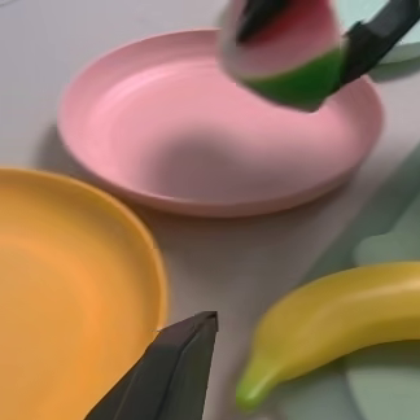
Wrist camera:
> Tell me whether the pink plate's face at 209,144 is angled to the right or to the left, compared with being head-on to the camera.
left
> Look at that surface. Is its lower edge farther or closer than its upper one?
closer
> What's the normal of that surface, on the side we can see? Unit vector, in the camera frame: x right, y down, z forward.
[-0.10, -0.71, -0.69]
